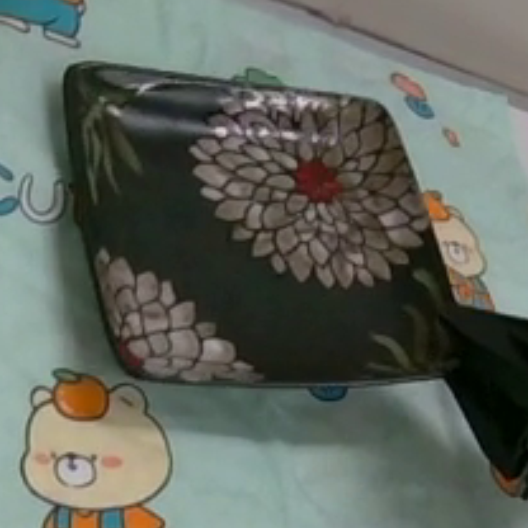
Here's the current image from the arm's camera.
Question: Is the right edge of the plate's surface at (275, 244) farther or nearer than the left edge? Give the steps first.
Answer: Normal (right, down, forward): (0.27, -0.61, -0.75)
Result: Farther

